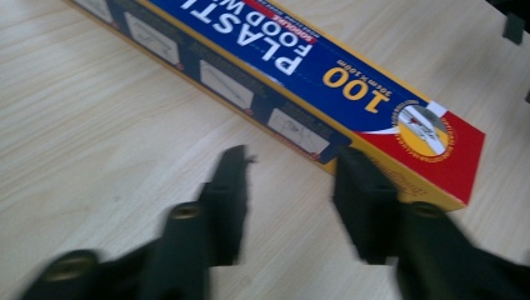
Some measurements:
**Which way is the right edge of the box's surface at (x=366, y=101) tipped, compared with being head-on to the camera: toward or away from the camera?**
Away.

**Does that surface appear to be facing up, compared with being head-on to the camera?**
Yep.

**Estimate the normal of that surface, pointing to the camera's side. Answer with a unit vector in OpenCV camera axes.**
x=0.20, y=-0.34, z=-0.92

